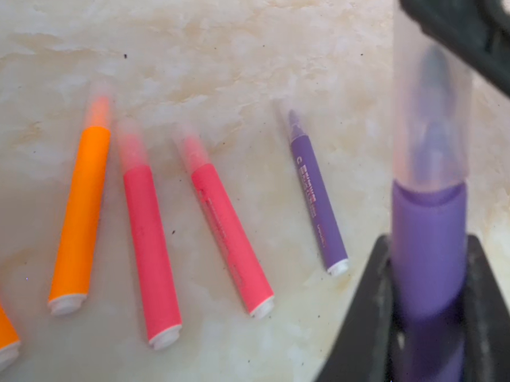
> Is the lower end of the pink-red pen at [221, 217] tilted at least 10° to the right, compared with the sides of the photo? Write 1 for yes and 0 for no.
1
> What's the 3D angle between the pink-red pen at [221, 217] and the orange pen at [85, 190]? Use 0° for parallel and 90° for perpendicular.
20°.
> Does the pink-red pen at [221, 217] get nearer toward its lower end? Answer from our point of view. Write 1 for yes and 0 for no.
1
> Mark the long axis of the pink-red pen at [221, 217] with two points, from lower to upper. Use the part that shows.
[264, 316] and [181, 124]
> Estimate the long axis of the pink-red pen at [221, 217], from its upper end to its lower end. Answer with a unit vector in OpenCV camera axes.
x=0.46, y=0.84, z=-0.30
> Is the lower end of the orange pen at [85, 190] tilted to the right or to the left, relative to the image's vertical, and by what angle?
To the left by 10°.
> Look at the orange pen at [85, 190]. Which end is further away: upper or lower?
The upper end.
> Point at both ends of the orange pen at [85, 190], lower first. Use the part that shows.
[63, 314] and [105, 84]
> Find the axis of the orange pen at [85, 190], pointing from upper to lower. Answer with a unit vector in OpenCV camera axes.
x=0.13, y=0.90, z=-0.42
